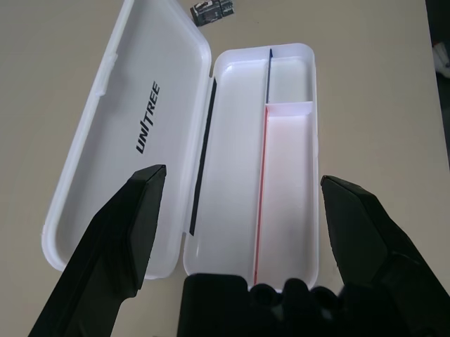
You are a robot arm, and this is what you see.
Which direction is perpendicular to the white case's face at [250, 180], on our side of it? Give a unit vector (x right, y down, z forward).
[-0.24, -0.38, -0.89]

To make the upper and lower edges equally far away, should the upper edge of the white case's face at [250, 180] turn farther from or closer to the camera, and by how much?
turn it closer to the camera by 20 deg

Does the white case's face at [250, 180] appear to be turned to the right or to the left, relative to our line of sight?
to the left

